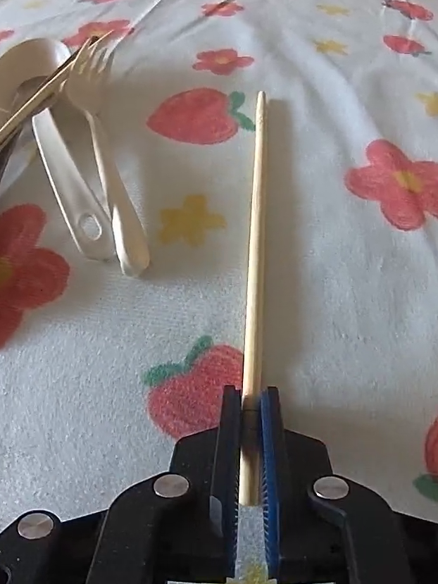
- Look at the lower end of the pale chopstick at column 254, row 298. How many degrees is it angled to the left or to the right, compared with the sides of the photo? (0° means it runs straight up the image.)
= left by 2 degrees
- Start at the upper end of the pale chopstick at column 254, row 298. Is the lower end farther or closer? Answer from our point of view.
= closer
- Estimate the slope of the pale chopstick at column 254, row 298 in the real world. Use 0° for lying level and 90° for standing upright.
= 2 degrees
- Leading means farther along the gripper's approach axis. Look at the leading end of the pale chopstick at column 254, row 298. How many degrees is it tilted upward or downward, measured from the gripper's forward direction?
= up by 42 degrees
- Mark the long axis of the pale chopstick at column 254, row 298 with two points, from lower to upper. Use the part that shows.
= column 247, row 505 and column 260, row 91
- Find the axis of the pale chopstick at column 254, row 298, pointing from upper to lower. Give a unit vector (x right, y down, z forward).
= x=-0.07, y=0.83, z=-0.55
